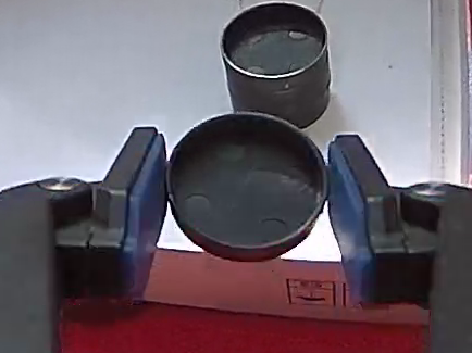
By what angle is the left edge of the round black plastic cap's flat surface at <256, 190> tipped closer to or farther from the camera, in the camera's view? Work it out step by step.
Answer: Normal (right, down, forward): [-0.08, -0.33, -0.94]
Result: farther by 3°
